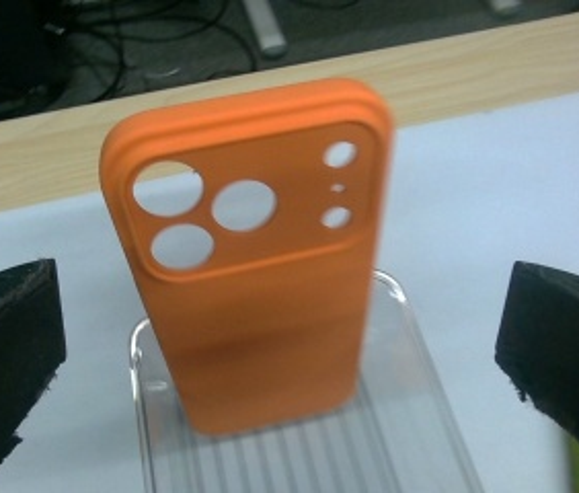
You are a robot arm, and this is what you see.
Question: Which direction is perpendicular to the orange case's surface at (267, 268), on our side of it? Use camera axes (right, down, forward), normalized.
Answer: [0.25, 0.67, -0.70]

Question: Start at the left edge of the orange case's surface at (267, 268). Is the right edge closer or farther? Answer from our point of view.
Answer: Farther

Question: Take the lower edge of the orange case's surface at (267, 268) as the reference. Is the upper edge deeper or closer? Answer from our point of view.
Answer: Closer

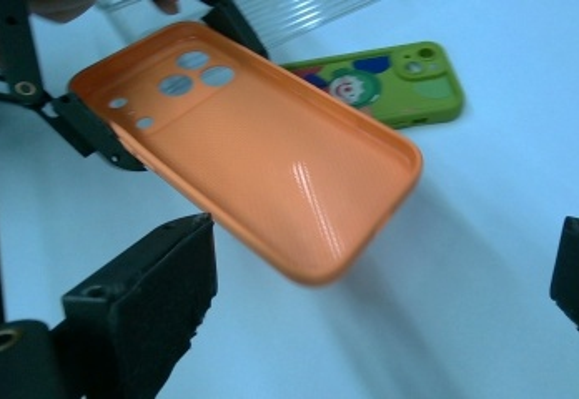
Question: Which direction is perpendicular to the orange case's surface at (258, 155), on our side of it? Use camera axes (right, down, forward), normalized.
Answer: [-0.13, -0.49, -0.86]

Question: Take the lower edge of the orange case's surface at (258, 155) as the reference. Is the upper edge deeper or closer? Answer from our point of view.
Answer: Deeper

